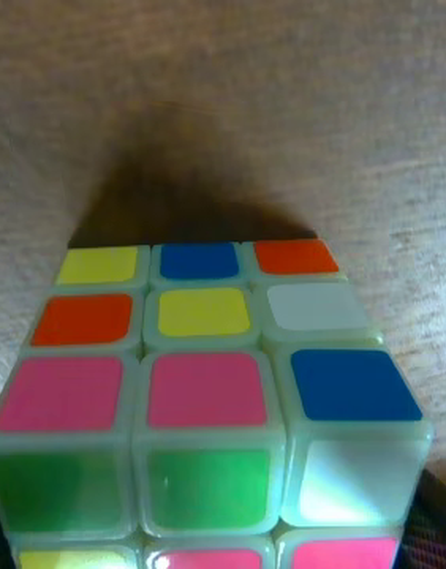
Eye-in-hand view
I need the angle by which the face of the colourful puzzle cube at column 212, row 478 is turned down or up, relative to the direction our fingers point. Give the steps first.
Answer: Normal (right, down, forward): x=0.03, y=0.46, z=-0.89
Fingers: x=-0.01, y=-0.44, z=0.90
Result: 2 degrees down
